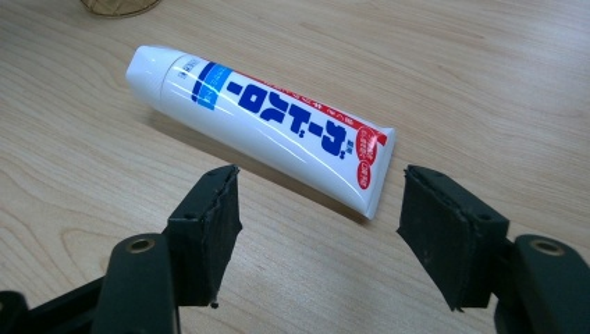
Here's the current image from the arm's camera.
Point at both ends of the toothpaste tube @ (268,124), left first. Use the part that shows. (128,63) and (392,178)
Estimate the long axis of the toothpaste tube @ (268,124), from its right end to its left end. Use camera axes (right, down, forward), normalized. [-0.91, -0.41, 0.06]
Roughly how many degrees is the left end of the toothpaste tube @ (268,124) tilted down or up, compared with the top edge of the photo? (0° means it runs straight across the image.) Up by 24 deg
